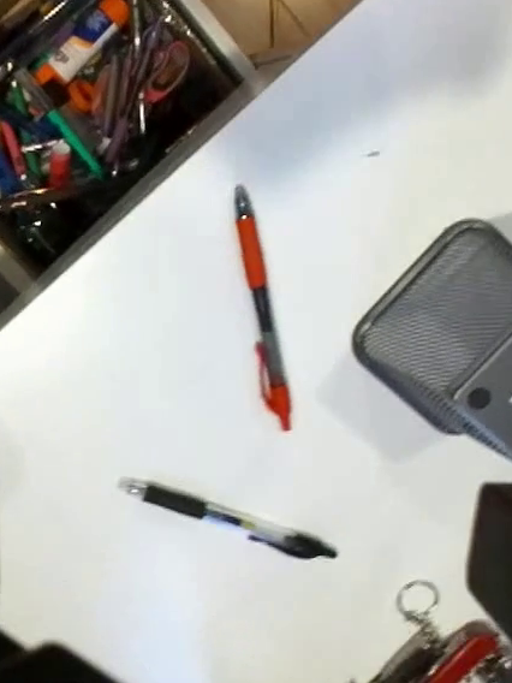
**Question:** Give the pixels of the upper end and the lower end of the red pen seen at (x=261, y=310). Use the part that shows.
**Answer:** (x=240, y=185) and (x=282, y=431)

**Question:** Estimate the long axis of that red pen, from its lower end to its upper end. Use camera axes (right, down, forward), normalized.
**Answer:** x=-0.17, y=-0.94, z=-0.29

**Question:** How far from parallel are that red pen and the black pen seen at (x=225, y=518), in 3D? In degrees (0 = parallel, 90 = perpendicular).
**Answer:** 55°

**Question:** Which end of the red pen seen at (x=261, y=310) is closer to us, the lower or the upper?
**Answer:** the upper end

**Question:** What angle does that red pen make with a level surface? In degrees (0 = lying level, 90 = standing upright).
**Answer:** 1°

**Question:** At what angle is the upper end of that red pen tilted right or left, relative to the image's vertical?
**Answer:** left by 10°

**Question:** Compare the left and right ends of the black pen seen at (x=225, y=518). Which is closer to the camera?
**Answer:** the left end

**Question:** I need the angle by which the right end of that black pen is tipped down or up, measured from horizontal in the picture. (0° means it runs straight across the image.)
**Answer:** down by 19°

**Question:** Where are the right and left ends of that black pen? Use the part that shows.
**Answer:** (x=336, y=556) and (x=119, y=481)

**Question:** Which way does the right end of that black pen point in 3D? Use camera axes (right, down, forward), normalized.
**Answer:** x=0.88, y=0.35, z=0.31

